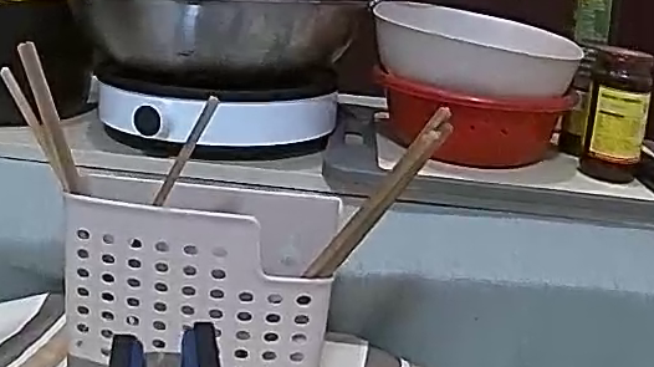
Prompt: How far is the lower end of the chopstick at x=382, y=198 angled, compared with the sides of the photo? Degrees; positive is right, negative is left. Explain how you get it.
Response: Ends: lower x=310, y=282; upper x=452, y=112
Result: -40

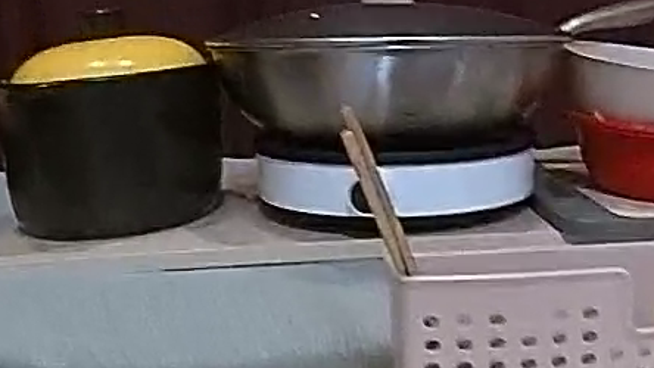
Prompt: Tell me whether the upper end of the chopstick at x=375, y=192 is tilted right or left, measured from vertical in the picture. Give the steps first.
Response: Ends: upper x=341, y=107; lower x=410, y=277
Result: Left

